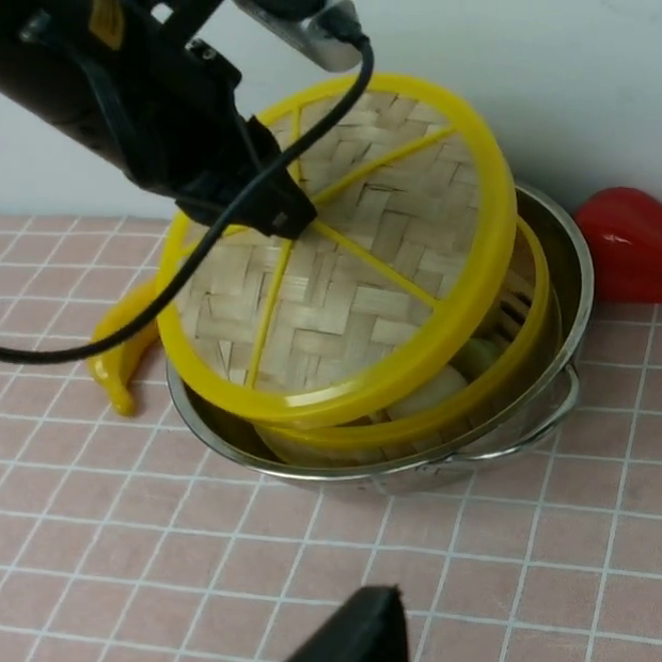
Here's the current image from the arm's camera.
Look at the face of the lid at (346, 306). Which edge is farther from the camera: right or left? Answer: The left edge.
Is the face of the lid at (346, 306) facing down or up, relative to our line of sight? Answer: Up.
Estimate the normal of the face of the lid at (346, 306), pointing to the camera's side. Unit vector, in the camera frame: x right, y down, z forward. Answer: x=-0.45, y=-0.48, z=-0.76
